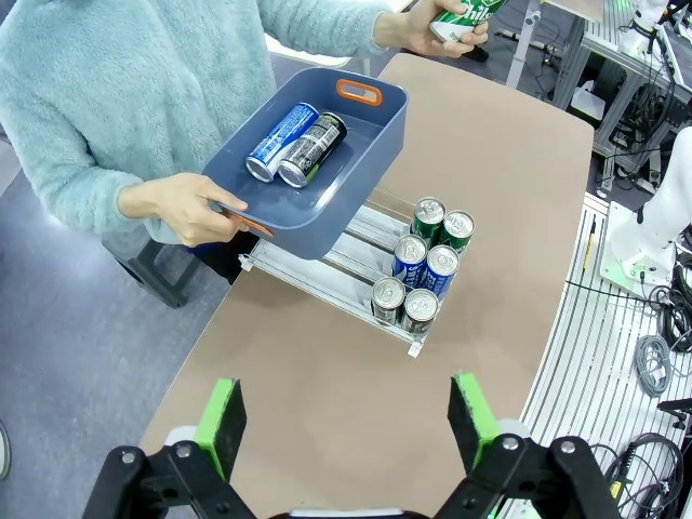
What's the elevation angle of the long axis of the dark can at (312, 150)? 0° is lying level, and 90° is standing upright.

0°

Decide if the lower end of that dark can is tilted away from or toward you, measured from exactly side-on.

toward me

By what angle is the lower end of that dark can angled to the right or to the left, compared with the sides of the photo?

40° to the left

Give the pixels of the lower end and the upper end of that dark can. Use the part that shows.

(286, 182) and (339, 118)

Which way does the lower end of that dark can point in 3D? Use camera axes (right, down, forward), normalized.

(-0.53, 0.79, -0.30)

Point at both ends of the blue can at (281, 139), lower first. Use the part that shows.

(252, 174) and (310, 105)

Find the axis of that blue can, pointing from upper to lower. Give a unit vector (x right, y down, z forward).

(-0.50, 0.80, -0.32)

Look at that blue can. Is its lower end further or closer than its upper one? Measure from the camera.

closer

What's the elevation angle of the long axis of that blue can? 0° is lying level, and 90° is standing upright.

0°

